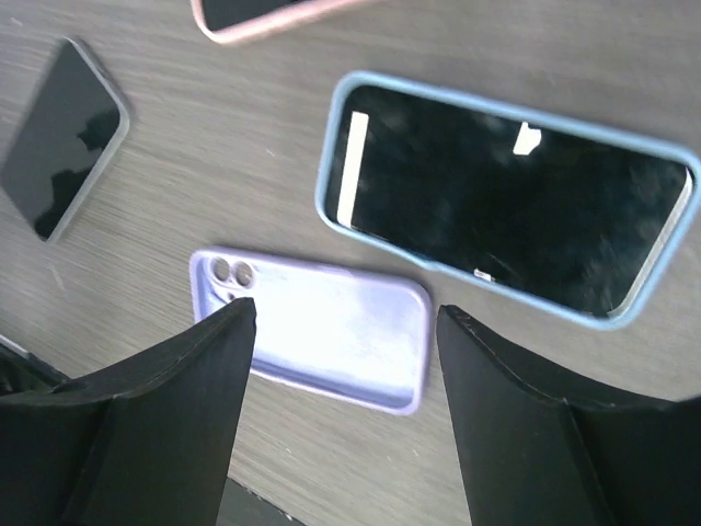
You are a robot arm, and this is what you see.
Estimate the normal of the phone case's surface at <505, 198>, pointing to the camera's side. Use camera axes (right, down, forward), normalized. [-0.42, 0.27, -0.87]
